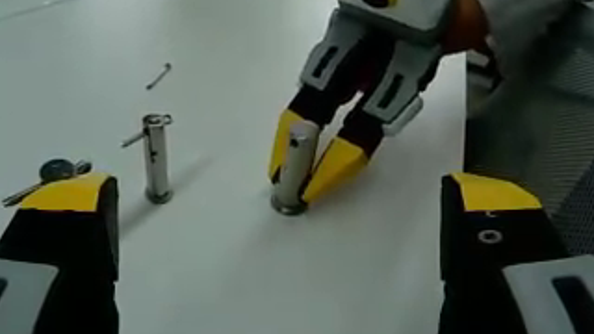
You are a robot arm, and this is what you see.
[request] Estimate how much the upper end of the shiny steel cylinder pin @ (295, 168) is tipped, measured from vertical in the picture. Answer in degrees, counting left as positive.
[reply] -16
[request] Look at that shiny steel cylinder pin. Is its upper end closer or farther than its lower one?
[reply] closer
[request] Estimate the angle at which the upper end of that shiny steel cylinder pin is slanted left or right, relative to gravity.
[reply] 4° right
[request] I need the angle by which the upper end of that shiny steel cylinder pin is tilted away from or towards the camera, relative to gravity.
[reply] 3° away from the camera
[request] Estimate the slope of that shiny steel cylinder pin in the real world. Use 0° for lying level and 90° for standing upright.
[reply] 85°
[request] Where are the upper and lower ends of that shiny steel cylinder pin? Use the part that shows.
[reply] (308, 122) and (282, 214)
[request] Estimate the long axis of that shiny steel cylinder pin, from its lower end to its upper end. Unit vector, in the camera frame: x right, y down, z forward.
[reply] [0.21, -0.77, -0.61]
